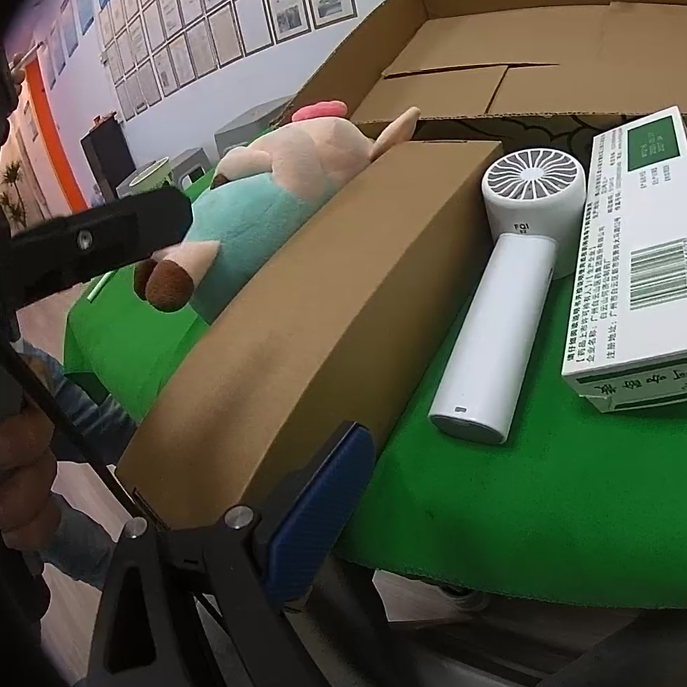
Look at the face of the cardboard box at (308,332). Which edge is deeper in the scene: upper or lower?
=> The upper edge
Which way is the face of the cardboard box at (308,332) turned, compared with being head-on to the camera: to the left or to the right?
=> To the left
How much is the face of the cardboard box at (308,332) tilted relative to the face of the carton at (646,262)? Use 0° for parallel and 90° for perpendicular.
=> 27°
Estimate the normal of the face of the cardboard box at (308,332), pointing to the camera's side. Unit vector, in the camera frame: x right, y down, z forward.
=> x=-0.40, y=-0.64, z=-0.66
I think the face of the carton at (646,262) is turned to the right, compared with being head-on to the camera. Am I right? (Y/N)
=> N
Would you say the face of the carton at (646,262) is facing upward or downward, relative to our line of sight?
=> Upward
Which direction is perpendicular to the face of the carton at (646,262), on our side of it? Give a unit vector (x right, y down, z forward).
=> x=-0.75, y=-0.54, z=-0.37
